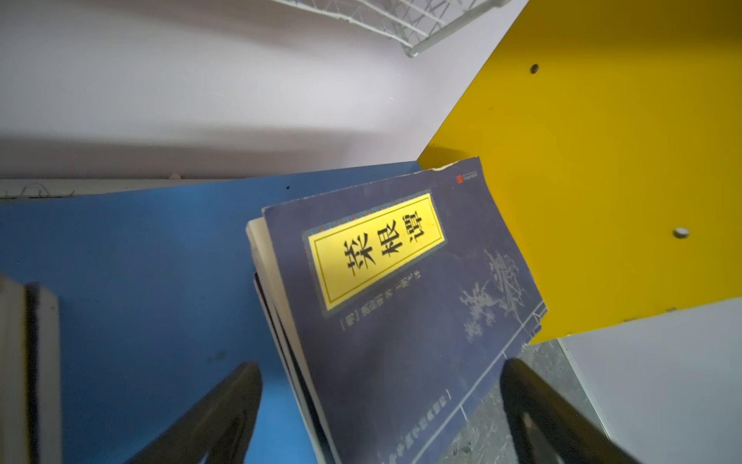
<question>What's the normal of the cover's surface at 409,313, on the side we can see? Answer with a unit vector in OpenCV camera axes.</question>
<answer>x=0.54, y=-0.27, z=-0.80</answer>
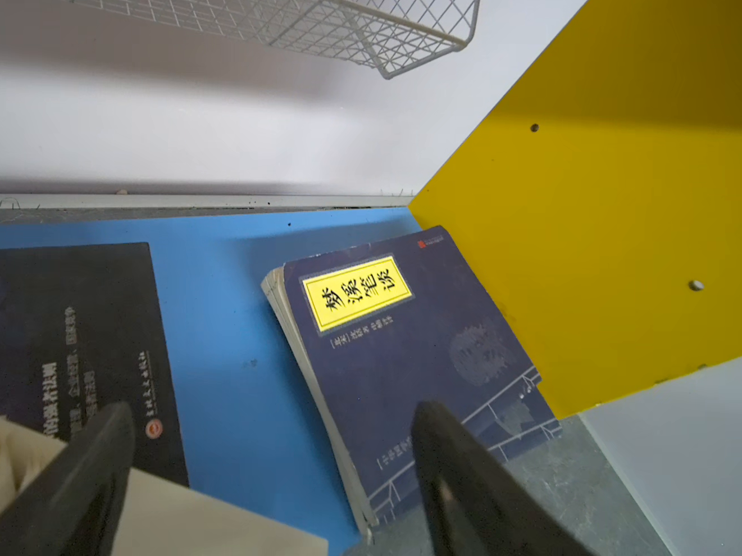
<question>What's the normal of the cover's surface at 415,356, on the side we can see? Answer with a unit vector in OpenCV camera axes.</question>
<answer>x=0.57, y=-0.43, z=-0.69</answer>
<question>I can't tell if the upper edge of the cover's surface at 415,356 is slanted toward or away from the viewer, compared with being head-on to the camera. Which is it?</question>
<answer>away from the viewer</answer>
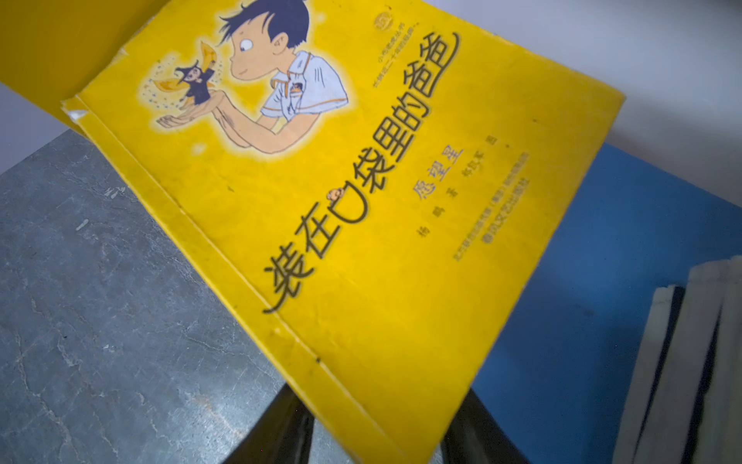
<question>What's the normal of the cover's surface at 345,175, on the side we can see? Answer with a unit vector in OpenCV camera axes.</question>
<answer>x=-0.11, y=-0.32, z=-0.94</answer>
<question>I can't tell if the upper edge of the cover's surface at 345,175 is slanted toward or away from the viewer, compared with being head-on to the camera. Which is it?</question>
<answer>away from the viewer</answer>
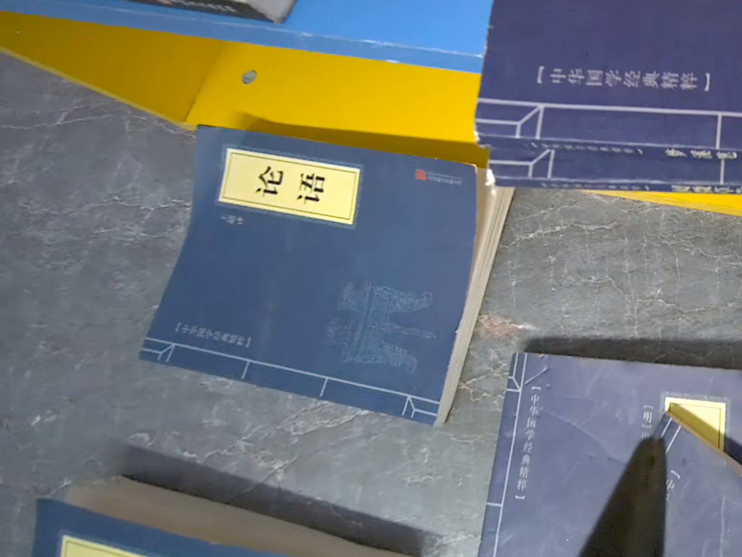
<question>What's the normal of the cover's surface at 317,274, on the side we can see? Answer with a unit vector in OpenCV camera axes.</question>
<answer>x=-0.64, y=-0.05, z=-0.77</answer>
